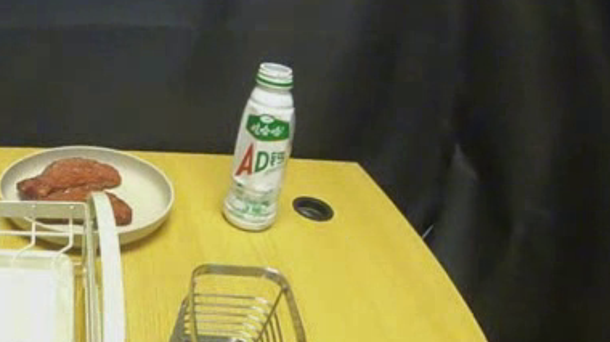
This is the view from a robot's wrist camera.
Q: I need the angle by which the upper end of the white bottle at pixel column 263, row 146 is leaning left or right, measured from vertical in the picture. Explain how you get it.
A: Ends: upper column 274, row 63; lower column 244, row 229
Result: 10 degrees right
